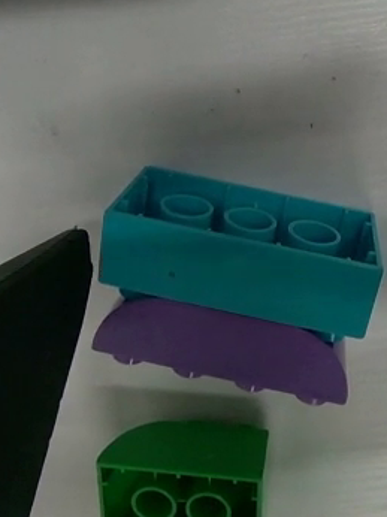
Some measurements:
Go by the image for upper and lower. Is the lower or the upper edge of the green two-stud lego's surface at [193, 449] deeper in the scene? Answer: The upper edge.
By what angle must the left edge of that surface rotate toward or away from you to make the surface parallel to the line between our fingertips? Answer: Turn it 3° away from me.
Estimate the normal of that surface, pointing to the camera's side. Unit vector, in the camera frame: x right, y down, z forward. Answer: [0.00, -0.92, -0.38]
